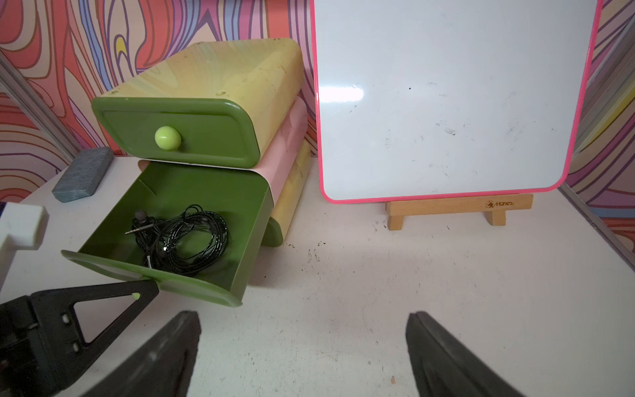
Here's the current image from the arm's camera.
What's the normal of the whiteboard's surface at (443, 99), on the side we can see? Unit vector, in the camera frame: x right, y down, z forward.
x=-0.01, y=0.27, z=-0.96

